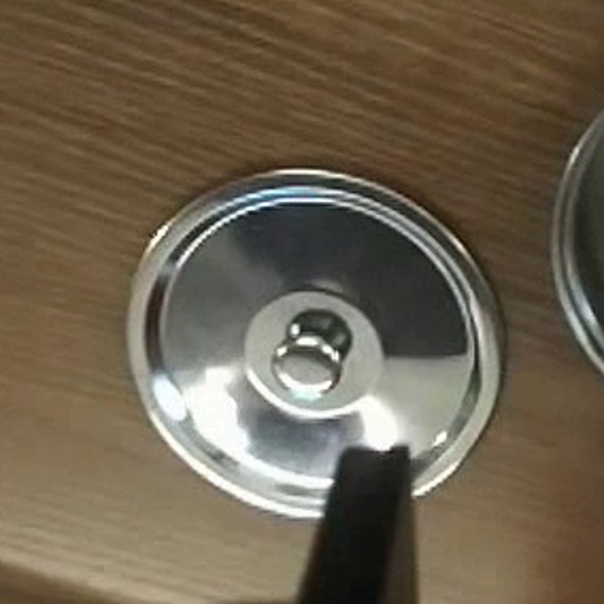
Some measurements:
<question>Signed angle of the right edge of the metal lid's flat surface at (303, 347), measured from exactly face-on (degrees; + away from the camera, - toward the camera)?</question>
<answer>-15</answer>
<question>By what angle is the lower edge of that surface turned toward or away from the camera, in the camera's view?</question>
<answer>23° away</answer>
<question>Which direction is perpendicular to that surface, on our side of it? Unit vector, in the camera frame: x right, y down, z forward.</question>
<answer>(-0.24, 0.35, -0.90)</answer>
